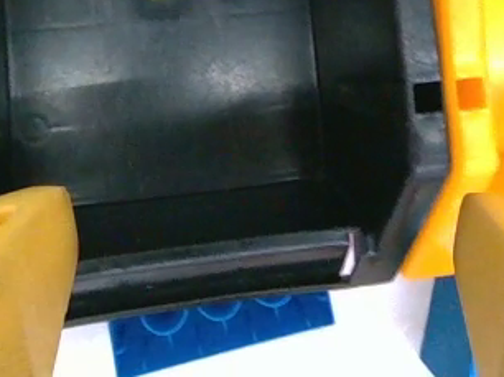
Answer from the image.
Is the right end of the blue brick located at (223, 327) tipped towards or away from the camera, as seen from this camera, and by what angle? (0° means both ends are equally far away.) away from the camera by 3 degrees
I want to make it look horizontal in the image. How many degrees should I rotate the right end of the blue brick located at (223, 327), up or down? turn it down by 10 degrees
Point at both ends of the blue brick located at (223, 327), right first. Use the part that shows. (331, 306) and (110, 347)
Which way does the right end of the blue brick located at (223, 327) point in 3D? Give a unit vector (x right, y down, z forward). (0.98, -0.14, 0.11)
